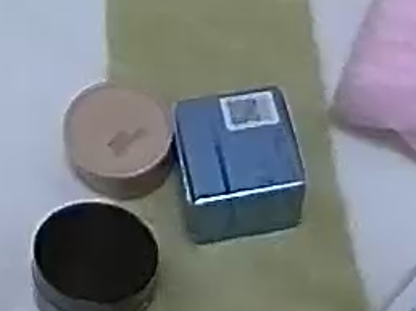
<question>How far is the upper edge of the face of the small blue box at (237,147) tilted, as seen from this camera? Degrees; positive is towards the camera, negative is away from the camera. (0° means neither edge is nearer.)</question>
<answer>-26</answer>
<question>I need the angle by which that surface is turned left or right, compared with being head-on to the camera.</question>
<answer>0 degrees</answer>
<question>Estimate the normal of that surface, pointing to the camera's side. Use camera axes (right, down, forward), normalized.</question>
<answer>(-0.02, -0.44, -0.90)</answer>
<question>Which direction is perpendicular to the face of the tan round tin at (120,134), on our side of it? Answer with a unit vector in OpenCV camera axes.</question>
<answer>(-0.02, -0.29, -0.96)</answer>
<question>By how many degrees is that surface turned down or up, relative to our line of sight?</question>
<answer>Up by 18 degrees</answer>
